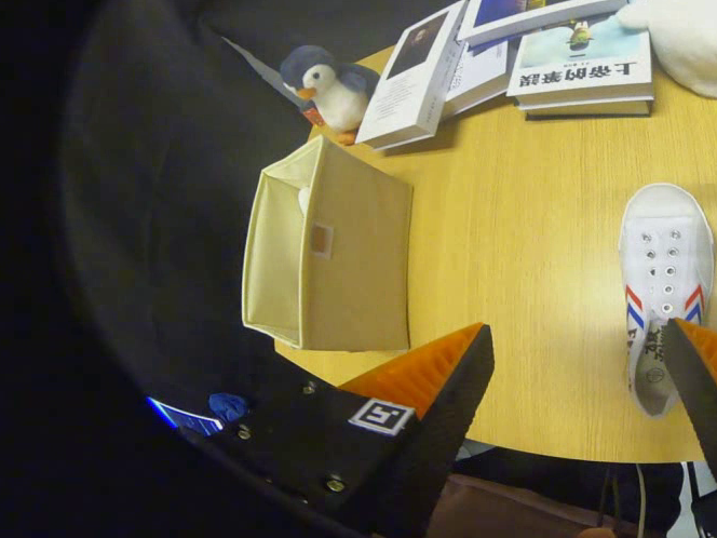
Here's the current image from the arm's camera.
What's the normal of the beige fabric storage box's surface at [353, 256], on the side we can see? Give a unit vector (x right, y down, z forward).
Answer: [0.65, -0.04, -0.75]
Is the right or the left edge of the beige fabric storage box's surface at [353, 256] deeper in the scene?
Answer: The right edge.
